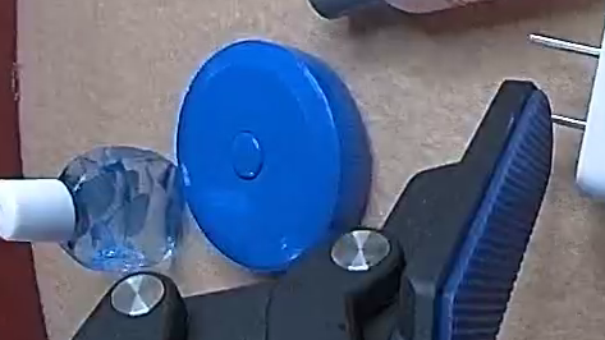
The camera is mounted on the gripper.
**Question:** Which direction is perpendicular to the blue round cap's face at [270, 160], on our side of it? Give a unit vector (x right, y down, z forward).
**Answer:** [-0.59, 0.04, -0.80]

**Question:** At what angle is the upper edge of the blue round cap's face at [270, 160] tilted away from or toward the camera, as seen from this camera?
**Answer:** 2° toward

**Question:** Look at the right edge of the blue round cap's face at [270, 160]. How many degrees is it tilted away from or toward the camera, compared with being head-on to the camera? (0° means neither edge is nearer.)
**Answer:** 39° toward

